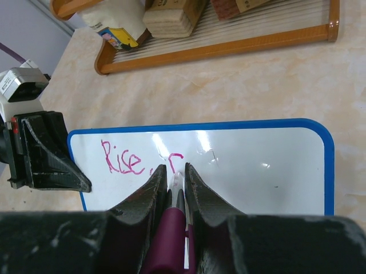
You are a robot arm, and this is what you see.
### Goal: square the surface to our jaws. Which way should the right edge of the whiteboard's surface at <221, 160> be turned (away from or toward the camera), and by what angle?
Turn it 30° away from the camera

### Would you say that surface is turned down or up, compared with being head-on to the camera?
Down

